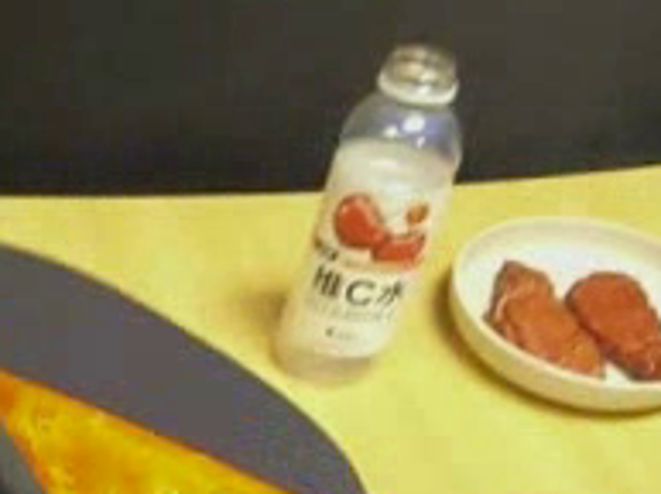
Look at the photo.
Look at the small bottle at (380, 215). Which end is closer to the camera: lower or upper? The upper end
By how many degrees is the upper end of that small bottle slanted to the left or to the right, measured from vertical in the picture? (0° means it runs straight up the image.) 16 deg to the right
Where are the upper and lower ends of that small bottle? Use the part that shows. (422, 44) and (322, 382)
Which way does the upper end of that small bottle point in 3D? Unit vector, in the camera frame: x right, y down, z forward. [0.21, -0.87, -0.45]
